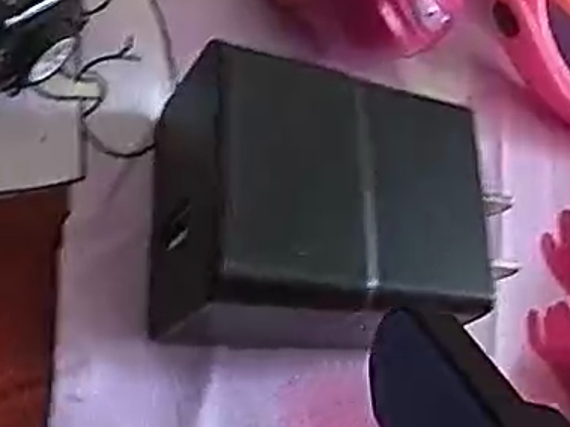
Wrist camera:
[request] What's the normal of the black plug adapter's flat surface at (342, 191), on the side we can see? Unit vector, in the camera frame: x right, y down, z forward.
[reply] x=0.48, y=-0.31, z=-0.82
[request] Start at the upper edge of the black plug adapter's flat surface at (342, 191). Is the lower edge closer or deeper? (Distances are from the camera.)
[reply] closer
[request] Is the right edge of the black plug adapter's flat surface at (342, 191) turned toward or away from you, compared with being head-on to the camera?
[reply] away from me
